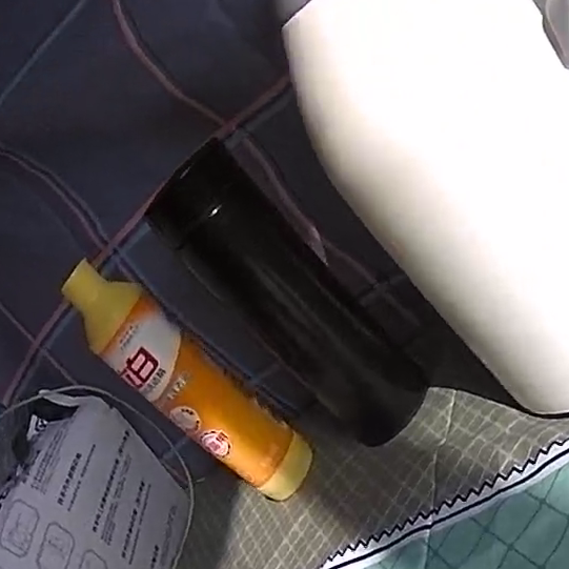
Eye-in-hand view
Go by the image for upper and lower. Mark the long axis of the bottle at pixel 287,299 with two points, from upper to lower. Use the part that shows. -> 180,167 and 405,426
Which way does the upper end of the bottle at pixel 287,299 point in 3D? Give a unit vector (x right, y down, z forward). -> (-0.67, -0.70, -0.24)
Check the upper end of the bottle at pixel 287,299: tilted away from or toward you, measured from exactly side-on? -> Toward.
